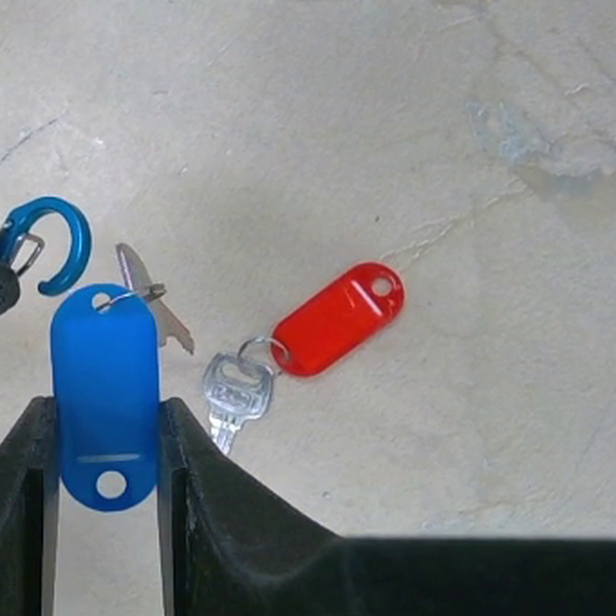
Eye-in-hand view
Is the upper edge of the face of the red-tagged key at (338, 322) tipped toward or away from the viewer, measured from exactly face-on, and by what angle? 1 degree away from the viewer
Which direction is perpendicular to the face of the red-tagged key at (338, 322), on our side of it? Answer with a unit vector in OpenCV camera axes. x=-0.03, y=-0.03, z=-1.00
